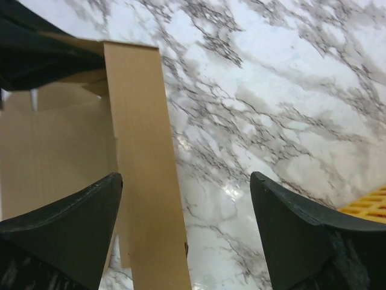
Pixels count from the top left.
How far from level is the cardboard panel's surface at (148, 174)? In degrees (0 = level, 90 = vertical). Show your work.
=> Normal (right, down, forward): (0.51, -0.21, -0.84)
Up: (0.01, -0.16, -0.99)
Result: 30°
